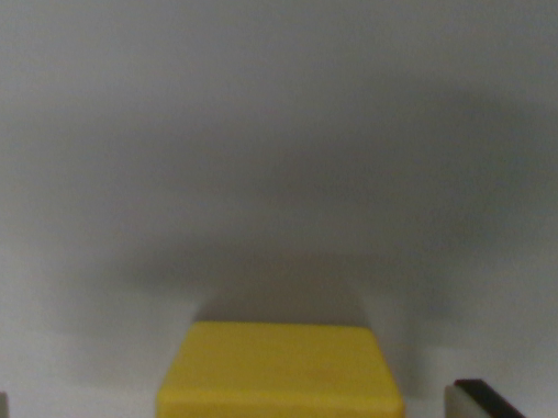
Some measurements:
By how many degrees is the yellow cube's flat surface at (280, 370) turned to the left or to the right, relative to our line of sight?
4° right

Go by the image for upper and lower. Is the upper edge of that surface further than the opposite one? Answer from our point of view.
yes

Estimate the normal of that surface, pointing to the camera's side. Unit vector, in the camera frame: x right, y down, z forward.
(0.02, -0.98, -0.18)

